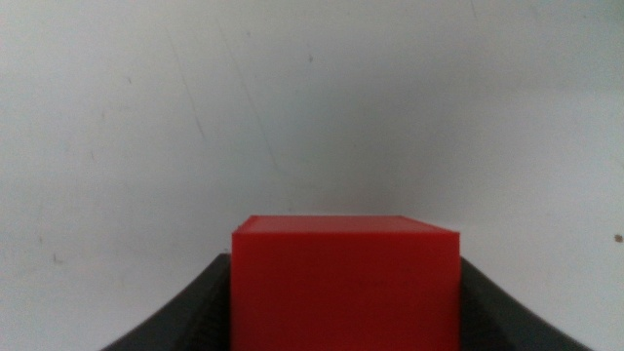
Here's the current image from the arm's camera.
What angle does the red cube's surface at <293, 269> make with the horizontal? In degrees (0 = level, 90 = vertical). 6 deg
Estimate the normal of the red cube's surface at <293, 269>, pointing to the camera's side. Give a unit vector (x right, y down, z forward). (0.04, -0.13, -0.99)
